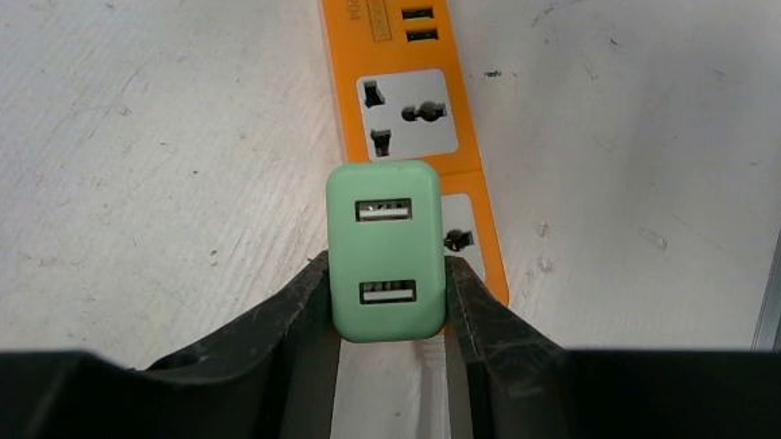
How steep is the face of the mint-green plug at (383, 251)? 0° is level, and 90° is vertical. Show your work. Normal (right, down, forward): [-0.01, -0.07, -1.00]
Up: [0.10, -0.19, -0.98]
Result: 9°
